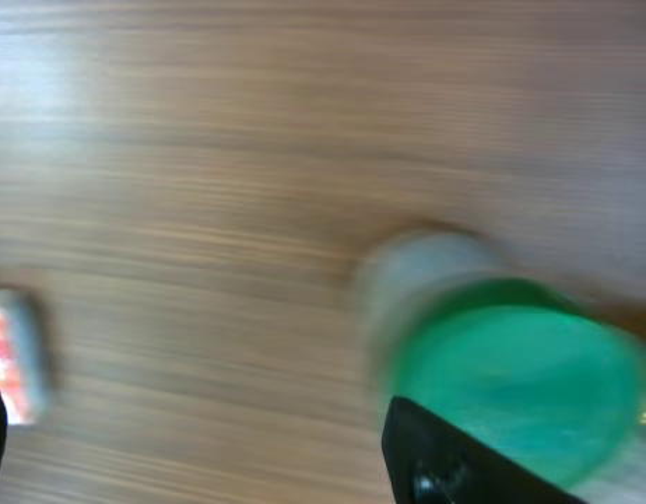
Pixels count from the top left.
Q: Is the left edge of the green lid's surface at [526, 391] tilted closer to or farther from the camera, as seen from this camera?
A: Closer to the camera
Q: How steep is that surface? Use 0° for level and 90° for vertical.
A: 8°
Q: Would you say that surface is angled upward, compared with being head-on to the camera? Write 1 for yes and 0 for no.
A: 0
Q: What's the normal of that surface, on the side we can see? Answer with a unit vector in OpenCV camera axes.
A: (0.08, 0.16, -0.98)
